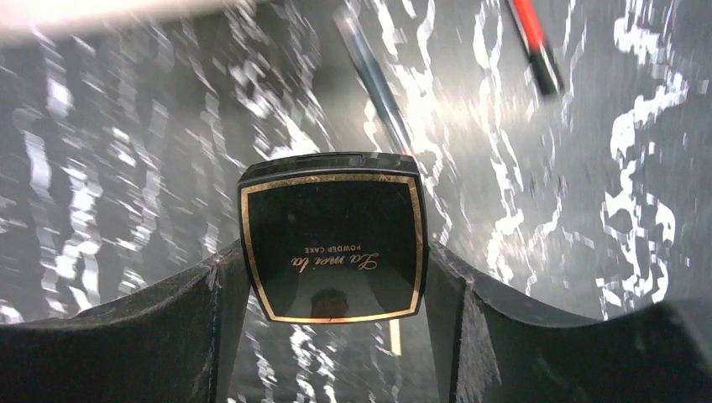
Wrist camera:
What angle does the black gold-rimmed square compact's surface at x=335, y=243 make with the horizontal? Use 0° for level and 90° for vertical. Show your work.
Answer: Normal (right, down, forward): [-0.01, 0.26, -0.96]
Up: [-0.14, 0.14, -0.98]
Result: 10 deg
